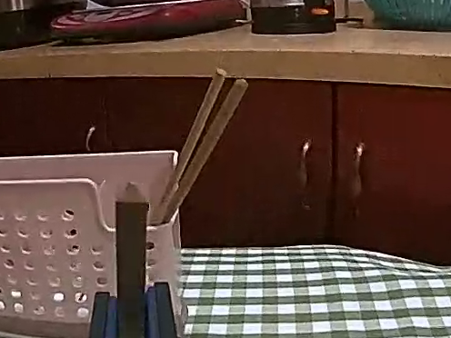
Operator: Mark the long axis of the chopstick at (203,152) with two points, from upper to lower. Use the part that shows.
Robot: (244,78) and (162,225)
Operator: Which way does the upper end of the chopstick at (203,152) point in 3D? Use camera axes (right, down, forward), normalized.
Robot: (0.41, -0.67, -0.62)
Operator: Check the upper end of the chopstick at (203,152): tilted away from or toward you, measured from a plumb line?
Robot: Toward me.
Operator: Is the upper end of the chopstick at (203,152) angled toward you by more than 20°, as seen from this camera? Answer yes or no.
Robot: Yes.
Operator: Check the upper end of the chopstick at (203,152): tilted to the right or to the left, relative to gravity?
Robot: To the right.
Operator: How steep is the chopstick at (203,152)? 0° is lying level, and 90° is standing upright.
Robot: 54°.
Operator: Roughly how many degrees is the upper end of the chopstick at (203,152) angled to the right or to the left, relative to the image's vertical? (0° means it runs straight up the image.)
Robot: 29° to the right.
